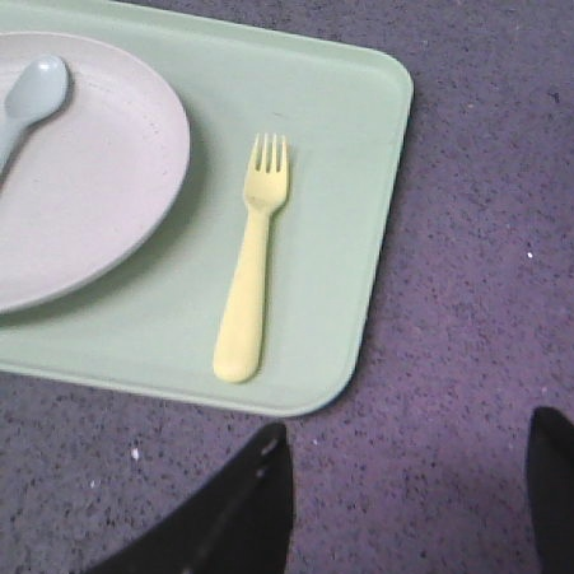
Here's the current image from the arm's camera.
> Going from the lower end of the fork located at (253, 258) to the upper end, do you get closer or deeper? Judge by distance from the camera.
Deeper
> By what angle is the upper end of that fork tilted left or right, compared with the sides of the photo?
Right by 9 degrees
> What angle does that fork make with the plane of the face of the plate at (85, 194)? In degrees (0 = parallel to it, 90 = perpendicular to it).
2 degrees
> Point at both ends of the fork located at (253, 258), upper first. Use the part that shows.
(271, 133) and (233, 382)
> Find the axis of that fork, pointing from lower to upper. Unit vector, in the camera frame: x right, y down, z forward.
(0.10, -0.84, 0.53)
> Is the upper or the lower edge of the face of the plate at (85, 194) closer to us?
Lower
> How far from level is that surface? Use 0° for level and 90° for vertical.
1 degree
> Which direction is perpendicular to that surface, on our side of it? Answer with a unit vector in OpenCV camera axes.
(-0.05, -0.50, -0.86)
